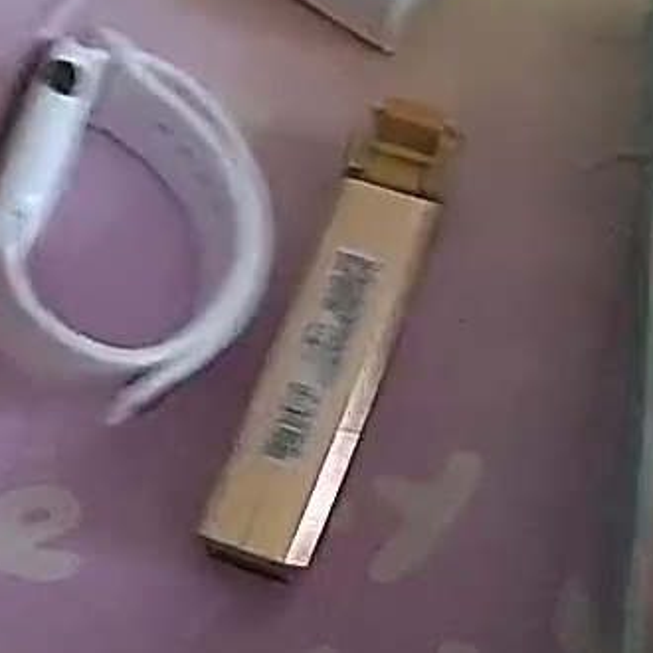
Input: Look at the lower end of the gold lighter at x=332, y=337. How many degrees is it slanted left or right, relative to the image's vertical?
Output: left by 20 degrees
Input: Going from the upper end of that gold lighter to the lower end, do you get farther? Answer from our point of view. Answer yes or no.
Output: no
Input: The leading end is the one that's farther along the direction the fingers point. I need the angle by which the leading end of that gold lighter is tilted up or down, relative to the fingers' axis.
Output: up by 32 degrees
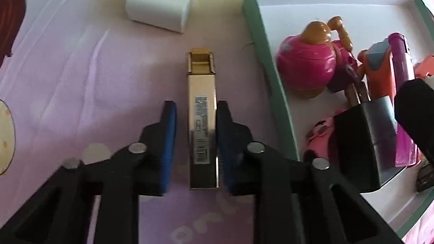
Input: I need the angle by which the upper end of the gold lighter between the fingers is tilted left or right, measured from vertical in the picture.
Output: left by 2 degrees
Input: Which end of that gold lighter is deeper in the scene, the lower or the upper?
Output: upper
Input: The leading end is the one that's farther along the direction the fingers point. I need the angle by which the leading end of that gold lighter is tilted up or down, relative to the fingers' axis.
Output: up by 49 degrees
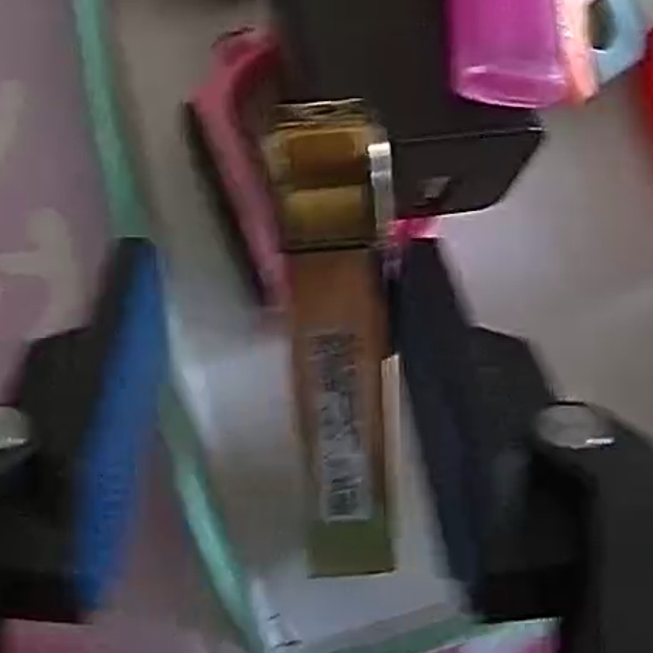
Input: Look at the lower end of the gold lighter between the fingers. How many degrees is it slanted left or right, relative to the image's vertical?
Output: right by 3 degrees
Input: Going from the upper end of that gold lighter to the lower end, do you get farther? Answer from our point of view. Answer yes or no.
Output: yes
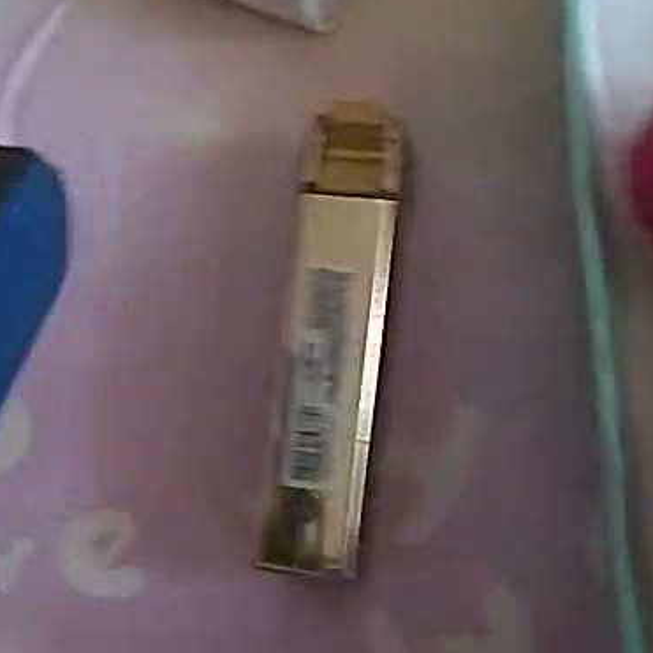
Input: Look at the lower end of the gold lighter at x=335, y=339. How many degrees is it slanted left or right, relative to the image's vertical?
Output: left by 7 degrees
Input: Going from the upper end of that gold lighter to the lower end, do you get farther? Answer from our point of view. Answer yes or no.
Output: no
